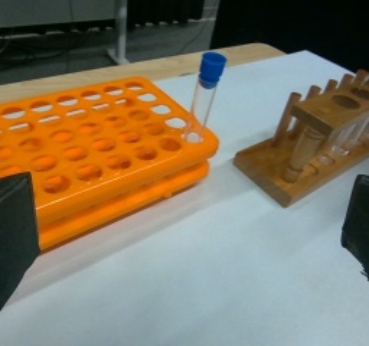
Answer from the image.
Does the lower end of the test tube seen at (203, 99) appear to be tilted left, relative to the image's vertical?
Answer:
Yes.
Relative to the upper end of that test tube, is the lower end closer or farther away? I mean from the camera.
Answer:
Farther away.
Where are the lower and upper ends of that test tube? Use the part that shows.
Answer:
(191, 142) and (215, 52)
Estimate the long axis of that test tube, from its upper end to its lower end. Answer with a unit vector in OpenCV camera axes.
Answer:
x=-0.18, y=0.67, z=0.72
